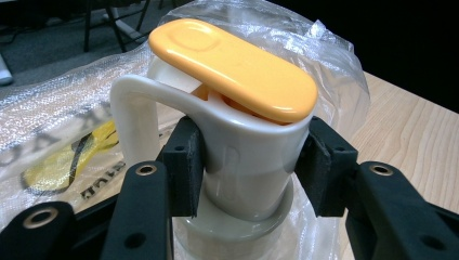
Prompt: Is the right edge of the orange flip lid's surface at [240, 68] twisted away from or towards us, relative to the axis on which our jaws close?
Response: away from us

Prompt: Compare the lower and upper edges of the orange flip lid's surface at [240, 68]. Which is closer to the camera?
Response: the lower edge

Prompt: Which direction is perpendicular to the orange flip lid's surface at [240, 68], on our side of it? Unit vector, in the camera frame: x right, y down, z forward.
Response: [0.18, -0.63, -0.76]

